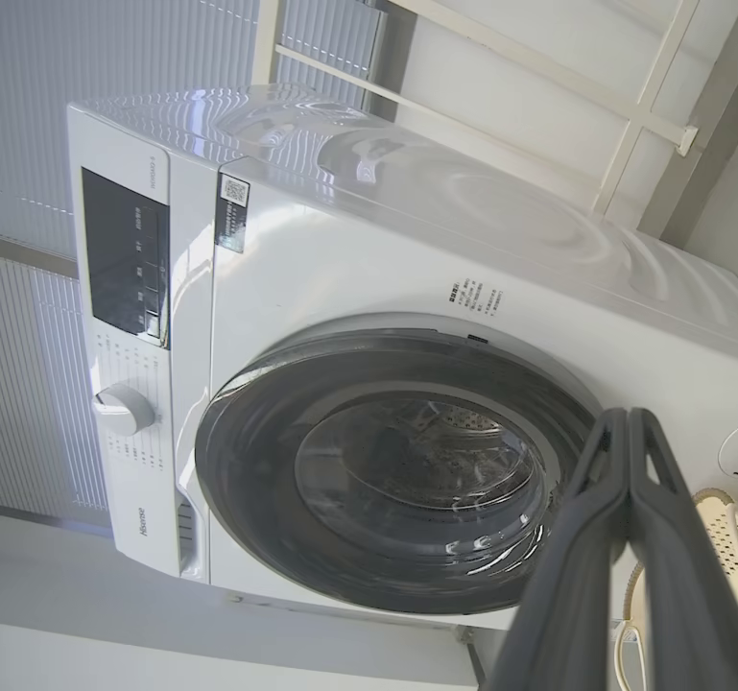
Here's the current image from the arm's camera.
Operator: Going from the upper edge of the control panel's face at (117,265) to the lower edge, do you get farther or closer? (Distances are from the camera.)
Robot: farther
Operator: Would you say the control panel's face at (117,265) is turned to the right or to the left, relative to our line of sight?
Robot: left
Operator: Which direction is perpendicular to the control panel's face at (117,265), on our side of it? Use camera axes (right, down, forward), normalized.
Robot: [-0.40, 0.49, -0.77]
